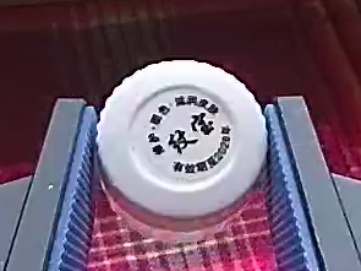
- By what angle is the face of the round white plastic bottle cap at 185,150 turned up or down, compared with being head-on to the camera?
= 15 degrees up
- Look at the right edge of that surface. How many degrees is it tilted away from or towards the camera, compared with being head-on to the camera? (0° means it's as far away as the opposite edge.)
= 0 degrees
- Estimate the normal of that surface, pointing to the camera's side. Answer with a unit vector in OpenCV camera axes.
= x=-0.01, y=-0.27, z=-0.96
